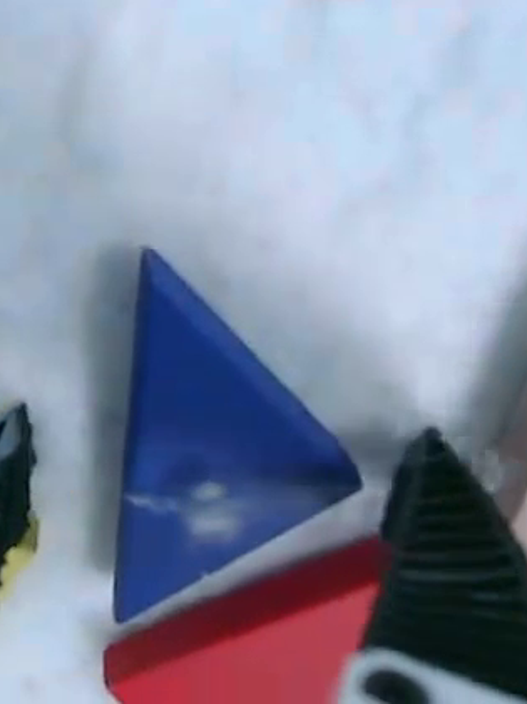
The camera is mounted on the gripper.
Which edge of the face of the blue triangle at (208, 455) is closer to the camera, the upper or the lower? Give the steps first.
Normal (right, down, forward): (0.15, 0.53, -0.83)
Result: the upper edge
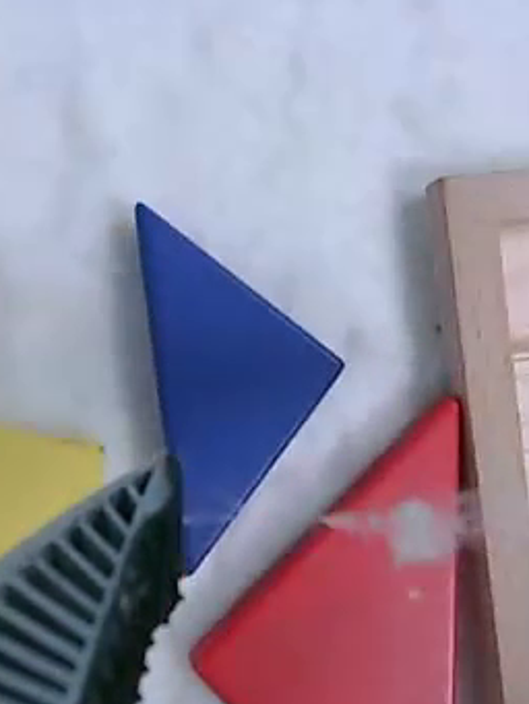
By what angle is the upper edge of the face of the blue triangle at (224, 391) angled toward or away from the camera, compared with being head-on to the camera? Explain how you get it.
Normal (right, down, forward): (0.18, -0.06, -0.98)
Result: away from the camera by 1°
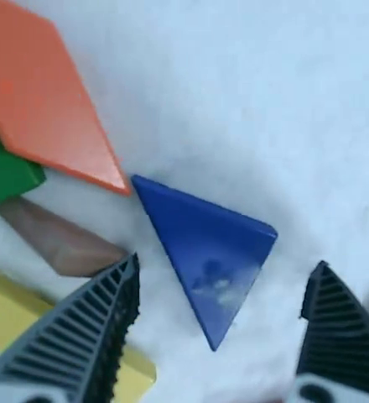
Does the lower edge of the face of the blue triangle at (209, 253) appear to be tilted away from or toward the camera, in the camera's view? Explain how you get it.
Normal (right, down, forward): (0.13, 0.32, -0.94)
Result: away from the camera
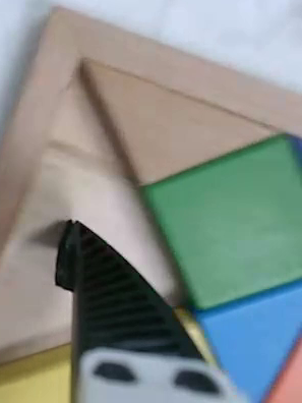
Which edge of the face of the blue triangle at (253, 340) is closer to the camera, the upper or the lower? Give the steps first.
Normal (right, down, forward): (0.28, 0.30, -0.91)
Result: the upper edge
